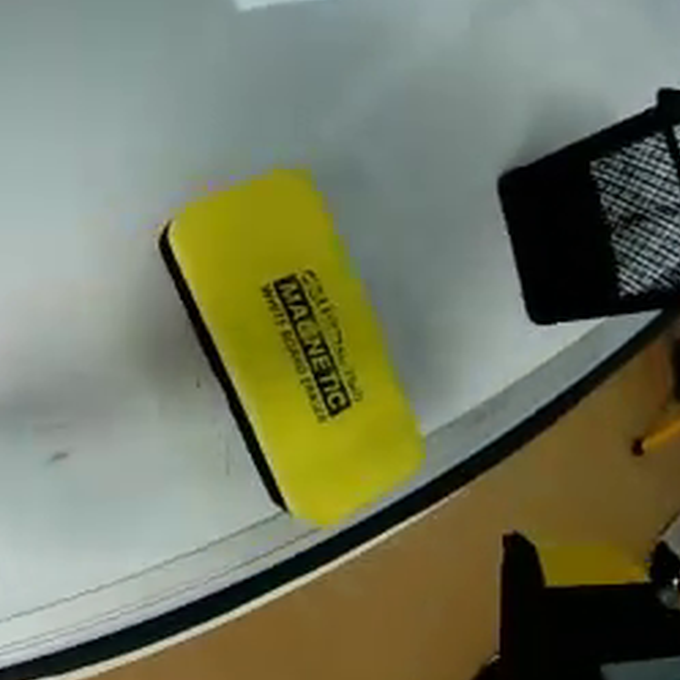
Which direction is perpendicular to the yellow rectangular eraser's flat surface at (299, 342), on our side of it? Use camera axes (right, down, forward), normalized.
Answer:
[0.41, -0.03, -0.91]
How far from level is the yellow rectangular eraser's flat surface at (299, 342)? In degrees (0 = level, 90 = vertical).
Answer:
3°
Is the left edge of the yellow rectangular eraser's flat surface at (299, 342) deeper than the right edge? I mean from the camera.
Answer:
no
